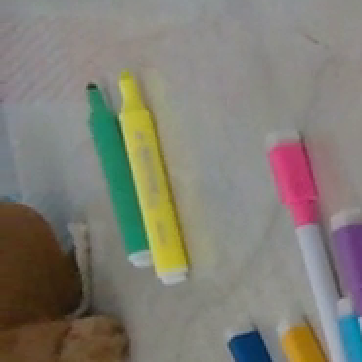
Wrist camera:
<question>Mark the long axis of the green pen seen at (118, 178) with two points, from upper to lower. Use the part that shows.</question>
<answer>(94, 84) and (141, 268)</answer>
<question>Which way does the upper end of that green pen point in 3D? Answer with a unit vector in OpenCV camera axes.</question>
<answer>x=-0.20, y=-0.88, z=0.42</answer>
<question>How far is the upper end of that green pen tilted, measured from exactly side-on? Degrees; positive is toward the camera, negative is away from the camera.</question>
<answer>-26</answer>
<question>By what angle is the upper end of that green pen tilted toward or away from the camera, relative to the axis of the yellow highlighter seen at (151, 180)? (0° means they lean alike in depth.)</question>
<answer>Away from the camera by 7°.</answer>
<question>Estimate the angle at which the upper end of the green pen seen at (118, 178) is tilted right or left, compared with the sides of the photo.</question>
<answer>Left by 15°.</answer>
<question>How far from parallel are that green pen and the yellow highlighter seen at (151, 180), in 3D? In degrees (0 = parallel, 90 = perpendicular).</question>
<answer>8°.</answer>
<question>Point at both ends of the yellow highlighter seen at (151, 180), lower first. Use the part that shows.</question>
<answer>(177, 282) and (124, 73)</answer>
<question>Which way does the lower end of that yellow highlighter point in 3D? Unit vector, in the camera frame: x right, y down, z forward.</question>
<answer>x=0.20, y=0.93, z=-0.30</answer>
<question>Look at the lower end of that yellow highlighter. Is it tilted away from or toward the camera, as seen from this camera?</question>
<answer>Toward the camera.</answer>
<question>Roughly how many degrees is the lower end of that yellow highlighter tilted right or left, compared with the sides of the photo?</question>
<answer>Right by 14°.</answer>
